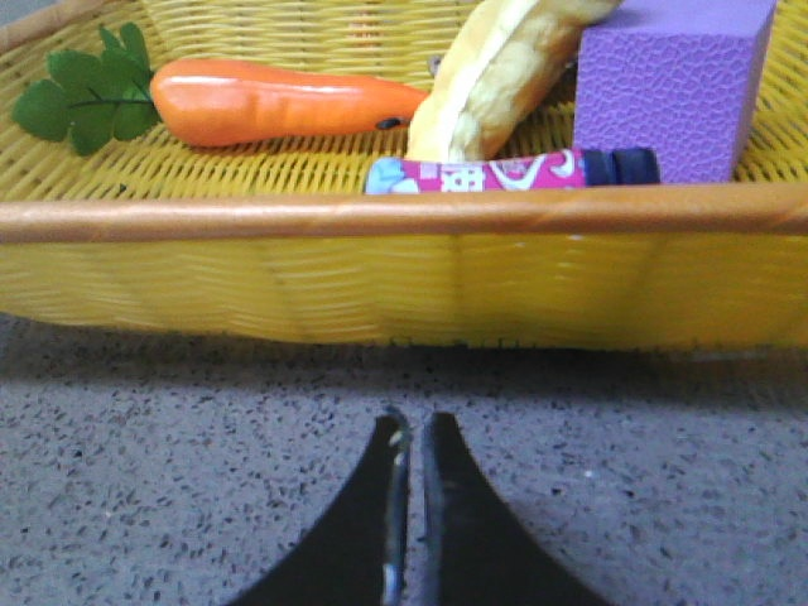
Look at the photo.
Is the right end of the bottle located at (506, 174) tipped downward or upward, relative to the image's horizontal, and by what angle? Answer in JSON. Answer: {"direction": "up", "degrees": 3}
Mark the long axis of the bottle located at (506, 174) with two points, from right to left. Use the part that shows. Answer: (660, 165) and (364, 181)
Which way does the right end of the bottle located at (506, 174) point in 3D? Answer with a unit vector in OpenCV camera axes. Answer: (0.99, -0.02, -0.15)
